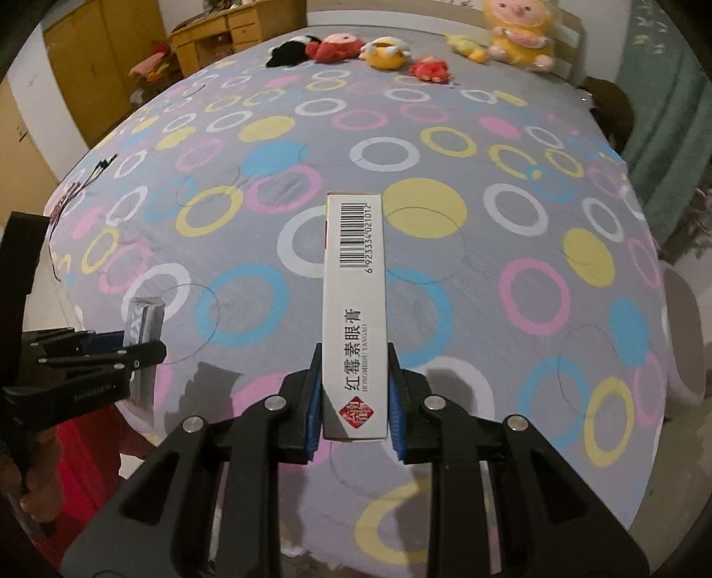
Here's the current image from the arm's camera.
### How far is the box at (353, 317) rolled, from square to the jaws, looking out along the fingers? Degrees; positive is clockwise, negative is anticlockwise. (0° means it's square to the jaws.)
-1

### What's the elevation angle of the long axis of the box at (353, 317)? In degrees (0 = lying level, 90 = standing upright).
14 degrees

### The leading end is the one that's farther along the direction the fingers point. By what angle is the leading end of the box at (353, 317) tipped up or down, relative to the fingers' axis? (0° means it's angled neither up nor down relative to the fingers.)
up by 60 degrees

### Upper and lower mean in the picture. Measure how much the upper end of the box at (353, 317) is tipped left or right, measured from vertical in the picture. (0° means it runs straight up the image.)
left by 1 degree

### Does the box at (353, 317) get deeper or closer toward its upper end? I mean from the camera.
deeper

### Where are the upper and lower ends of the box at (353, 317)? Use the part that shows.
(351, 192) and (355, 440)

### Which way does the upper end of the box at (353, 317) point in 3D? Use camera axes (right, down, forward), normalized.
x=-0.02, y=-0.97, z=0.25

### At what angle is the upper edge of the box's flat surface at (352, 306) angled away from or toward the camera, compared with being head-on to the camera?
away from the camera by 11 degrees

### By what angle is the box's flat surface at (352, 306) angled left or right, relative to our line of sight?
left by 2 degrees

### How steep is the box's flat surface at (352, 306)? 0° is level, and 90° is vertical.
14 degrees

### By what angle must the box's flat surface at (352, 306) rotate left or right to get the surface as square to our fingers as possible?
turn it right by 2 degrees

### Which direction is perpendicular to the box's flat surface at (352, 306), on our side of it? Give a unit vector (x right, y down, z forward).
x=-0.03, y=-0.25, z=-0.97

